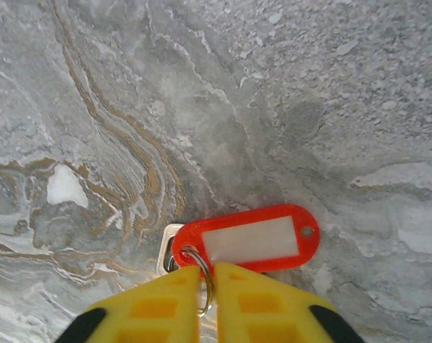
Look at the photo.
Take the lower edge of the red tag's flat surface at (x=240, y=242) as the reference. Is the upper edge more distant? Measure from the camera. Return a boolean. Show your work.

Normal (right, down, forward): x=-0.17, y=0.10, z=-0.98
Result: false

